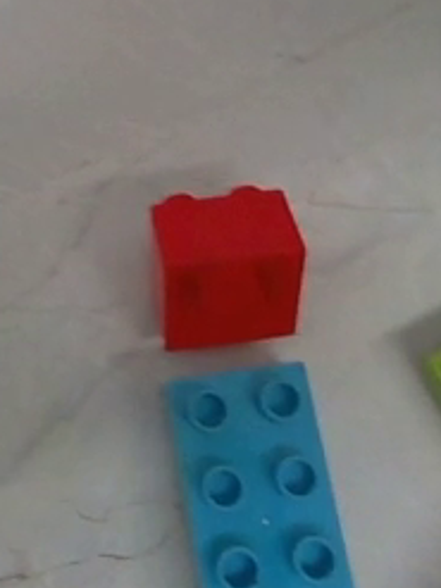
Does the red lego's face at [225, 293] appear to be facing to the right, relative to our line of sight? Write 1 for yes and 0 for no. 1
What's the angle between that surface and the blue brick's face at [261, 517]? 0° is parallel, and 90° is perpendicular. 59°
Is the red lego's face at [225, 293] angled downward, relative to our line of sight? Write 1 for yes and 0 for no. 1
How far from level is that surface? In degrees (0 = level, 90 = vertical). 58°
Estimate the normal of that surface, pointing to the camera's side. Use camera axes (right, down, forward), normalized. (0.20, 0.76, -0.62)
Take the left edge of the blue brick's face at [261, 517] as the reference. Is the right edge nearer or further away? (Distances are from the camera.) Further away
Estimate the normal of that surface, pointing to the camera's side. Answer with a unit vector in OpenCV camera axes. (0.16, -0.15, -0.98)
